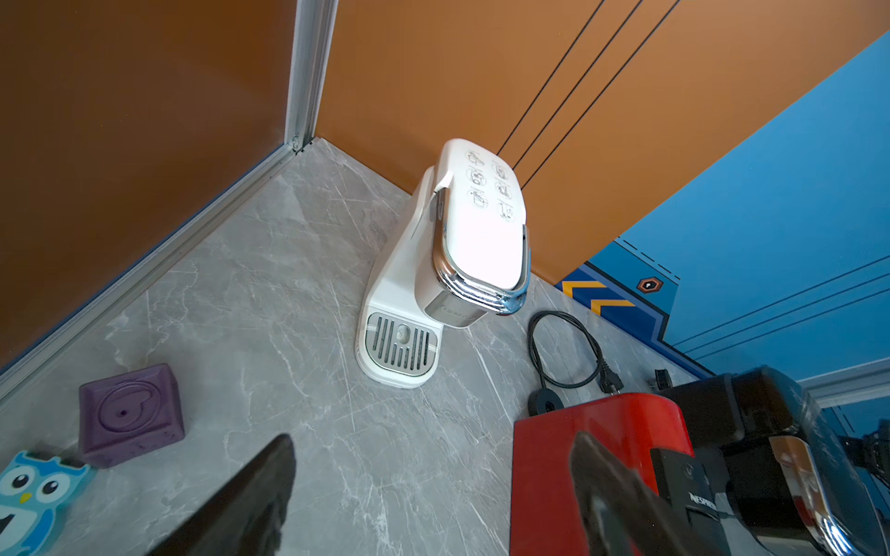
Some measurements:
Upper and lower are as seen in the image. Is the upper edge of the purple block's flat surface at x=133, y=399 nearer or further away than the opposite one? further away
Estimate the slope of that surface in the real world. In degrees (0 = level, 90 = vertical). 2°
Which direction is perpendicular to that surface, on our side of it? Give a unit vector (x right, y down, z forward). x=0.50, y=-0.52, z=-0.69
